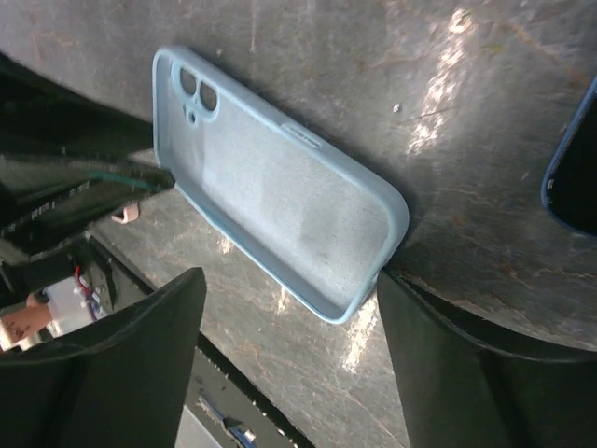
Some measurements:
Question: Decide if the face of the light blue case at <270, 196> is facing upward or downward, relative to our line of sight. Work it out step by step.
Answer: Normal (right, down, forward): [-0.63, 0.34, -0.70]
Result: down

